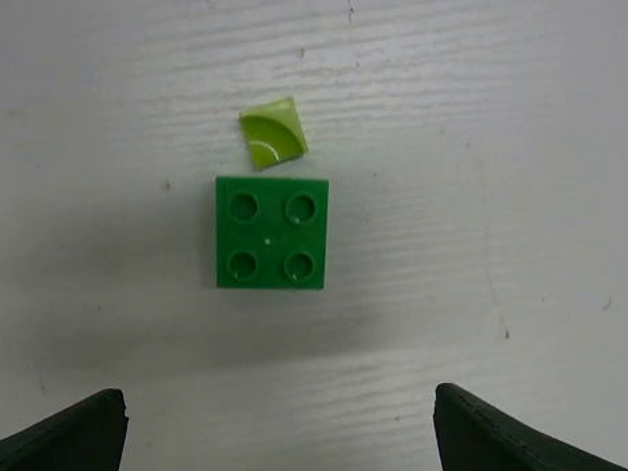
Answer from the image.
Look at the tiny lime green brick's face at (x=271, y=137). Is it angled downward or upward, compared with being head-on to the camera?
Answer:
Downward
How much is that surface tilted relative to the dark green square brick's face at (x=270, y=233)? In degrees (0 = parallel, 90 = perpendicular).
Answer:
10°
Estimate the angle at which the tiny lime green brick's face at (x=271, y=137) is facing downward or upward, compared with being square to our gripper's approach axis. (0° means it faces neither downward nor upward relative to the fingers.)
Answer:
20° upward
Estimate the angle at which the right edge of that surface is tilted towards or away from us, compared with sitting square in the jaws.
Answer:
3° towards us
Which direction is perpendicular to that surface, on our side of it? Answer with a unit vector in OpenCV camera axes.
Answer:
x=-0.03, y=0.34, z=-0.94
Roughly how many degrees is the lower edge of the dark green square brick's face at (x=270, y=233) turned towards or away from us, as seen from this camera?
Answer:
10° away from us
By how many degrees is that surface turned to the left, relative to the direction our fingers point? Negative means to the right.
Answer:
-1
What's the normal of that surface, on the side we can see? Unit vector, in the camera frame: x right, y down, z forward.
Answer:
x=0.04, y=0.18, z=-0.98
